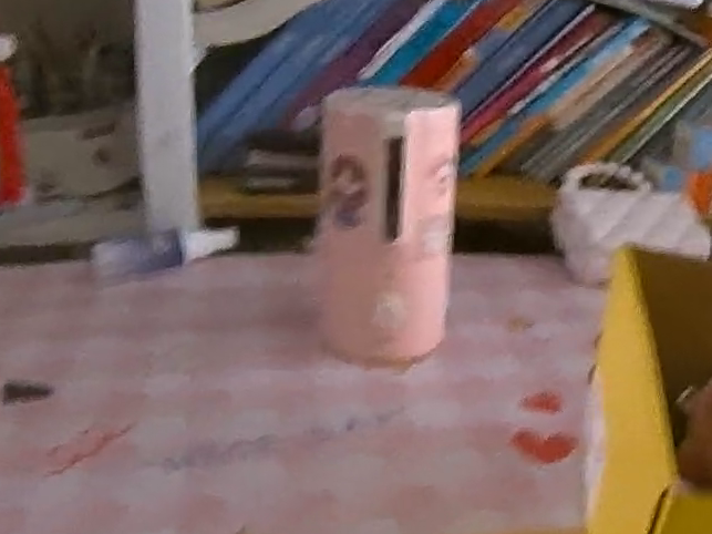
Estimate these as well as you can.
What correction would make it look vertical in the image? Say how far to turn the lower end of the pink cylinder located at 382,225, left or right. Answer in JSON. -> {"turn": "right", "degrees": 1}
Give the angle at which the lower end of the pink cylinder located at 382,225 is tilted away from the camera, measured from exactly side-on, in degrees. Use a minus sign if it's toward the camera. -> 18
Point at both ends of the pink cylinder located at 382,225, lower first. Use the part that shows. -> 380,364 and 386,87
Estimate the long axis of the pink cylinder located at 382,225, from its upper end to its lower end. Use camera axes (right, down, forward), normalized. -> [0.00, 0.93, 0.35]
